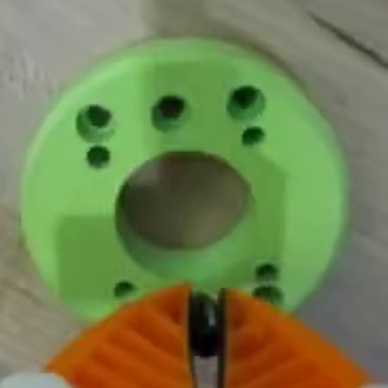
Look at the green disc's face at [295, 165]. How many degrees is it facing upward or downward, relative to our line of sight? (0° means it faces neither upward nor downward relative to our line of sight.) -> 20° down.
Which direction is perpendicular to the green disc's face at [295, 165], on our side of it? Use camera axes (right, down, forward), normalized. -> x=0.03, y=0.37, z=-0.93
